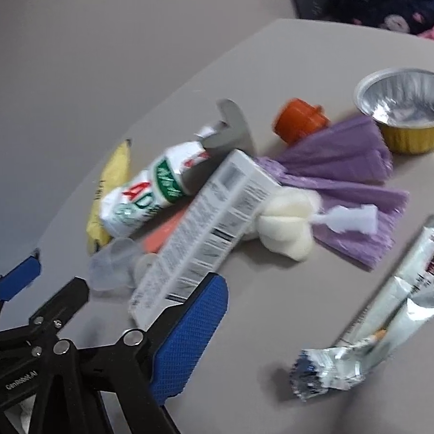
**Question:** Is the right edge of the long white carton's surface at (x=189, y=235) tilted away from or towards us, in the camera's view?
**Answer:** towards us

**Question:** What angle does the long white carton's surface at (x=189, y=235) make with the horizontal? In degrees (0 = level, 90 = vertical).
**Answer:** 14°

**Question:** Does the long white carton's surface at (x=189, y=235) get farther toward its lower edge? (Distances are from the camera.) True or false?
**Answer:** false

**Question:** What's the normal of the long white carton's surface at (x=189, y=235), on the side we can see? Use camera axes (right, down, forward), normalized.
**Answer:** x=-0.67, y=-0.33, z=-0.66

